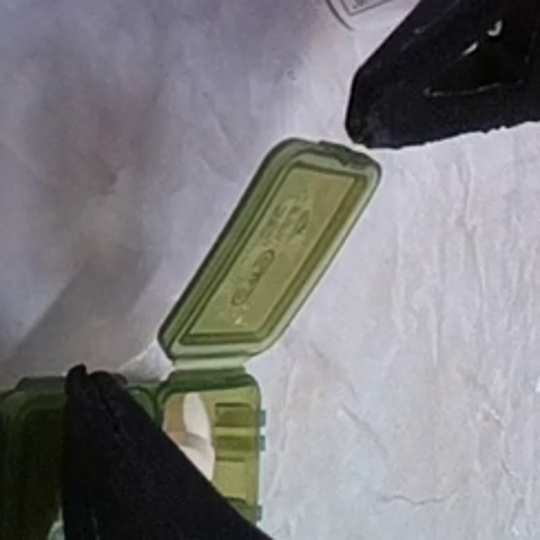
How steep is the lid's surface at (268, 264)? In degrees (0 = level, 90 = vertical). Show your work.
Normal (right, down, forward): [0.62, 0.58, -0.53]
Up: [0.80, -0.09, -0.59]
Result: 41°
